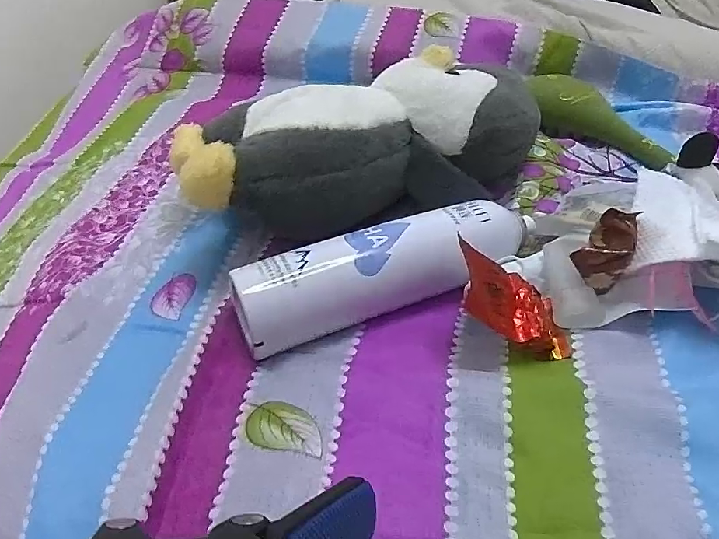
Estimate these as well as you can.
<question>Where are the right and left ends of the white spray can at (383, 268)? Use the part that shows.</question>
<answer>(530, 216) and (240, 326)</answer>
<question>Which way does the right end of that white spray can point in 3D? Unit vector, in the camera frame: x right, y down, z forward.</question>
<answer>(0.89, -0.32, 0.32)</answer>
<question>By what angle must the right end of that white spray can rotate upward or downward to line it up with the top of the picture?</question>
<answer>turn it 21 deg downward</answer>
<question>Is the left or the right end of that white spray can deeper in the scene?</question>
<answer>the right end</answer>
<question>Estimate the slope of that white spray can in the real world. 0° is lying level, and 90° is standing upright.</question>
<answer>1 deg</answer>
